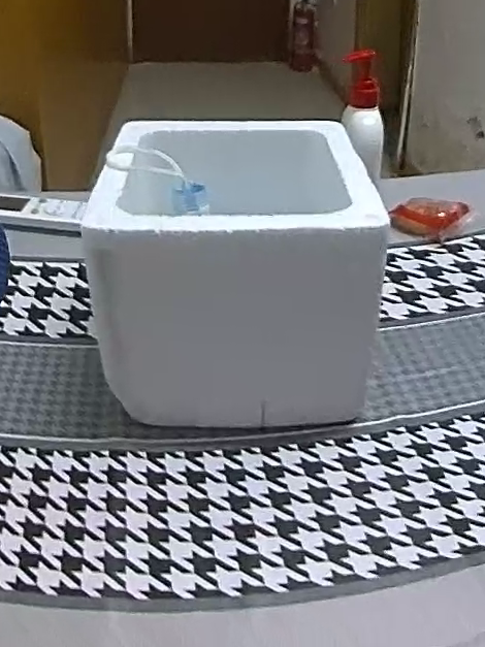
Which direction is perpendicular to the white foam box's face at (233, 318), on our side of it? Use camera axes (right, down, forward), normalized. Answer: (0.04, 0.61, -0.79)
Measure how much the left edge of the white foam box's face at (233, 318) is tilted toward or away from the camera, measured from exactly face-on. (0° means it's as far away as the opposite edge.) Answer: 2° toward.
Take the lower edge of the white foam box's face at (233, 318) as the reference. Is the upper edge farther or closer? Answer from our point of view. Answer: Closer.
